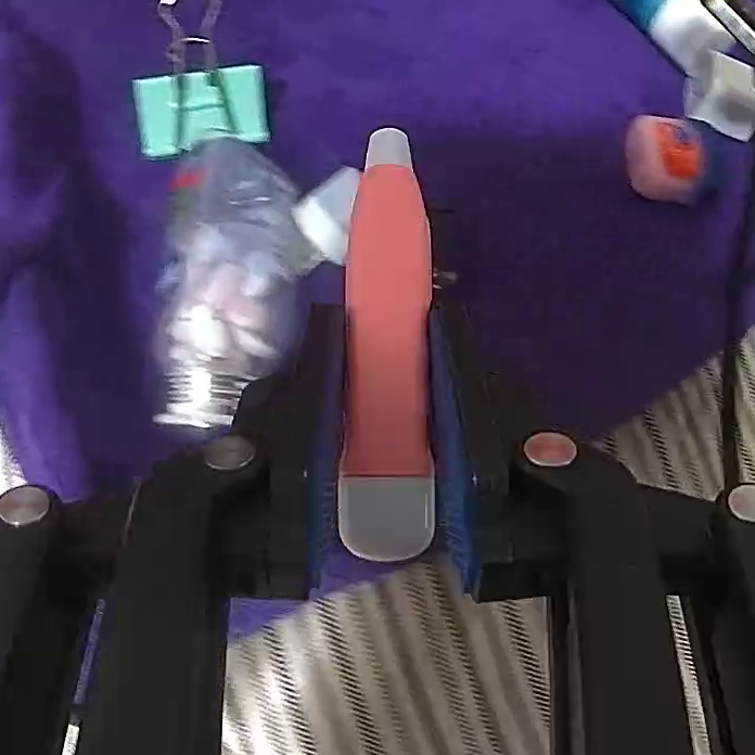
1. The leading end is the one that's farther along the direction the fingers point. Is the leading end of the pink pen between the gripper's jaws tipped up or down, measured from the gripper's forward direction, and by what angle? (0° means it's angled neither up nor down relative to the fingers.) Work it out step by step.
Ends: upper [389, 129]; lower [384, 561]
Axis, lower to upper (right, down, forward): [0.02, -0.97, 0.26]
Fingers: [0.00, -0.57, 0.82]
Result: Up by 40 degrees.
